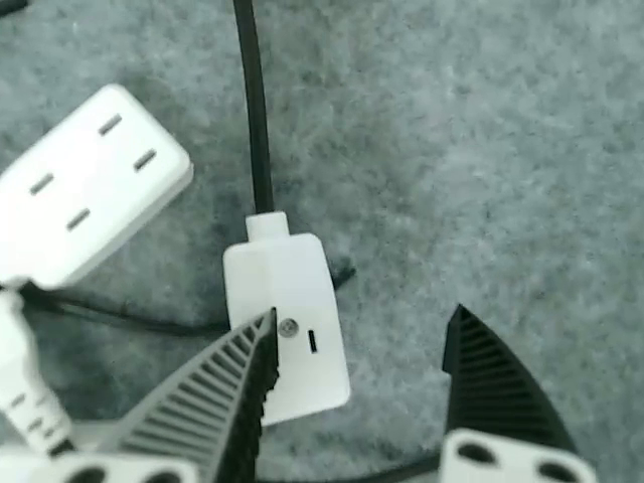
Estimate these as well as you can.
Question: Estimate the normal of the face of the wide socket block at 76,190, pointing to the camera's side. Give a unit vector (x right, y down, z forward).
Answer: (0.20, 0.02, -0.98)

